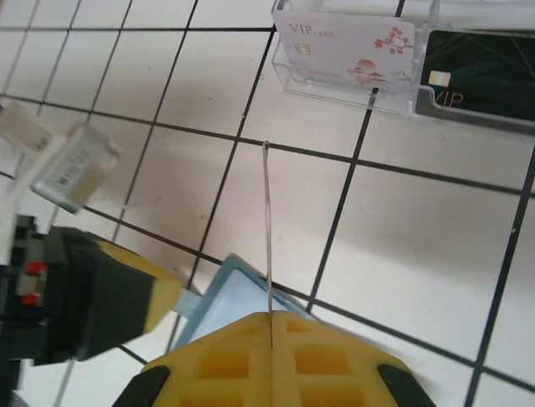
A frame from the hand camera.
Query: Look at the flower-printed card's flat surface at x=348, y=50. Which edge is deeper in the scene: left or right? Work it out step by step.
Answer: Normal (right, down, forward): [-0.46, 0.85, -0.25]
Result: Left
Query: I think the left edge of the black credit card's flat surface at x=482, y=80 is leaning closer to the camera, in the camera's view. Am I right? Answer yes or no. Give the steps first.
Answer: Normal (right, down, forward): [-0.52, 0.74, -0.43]
Result: No
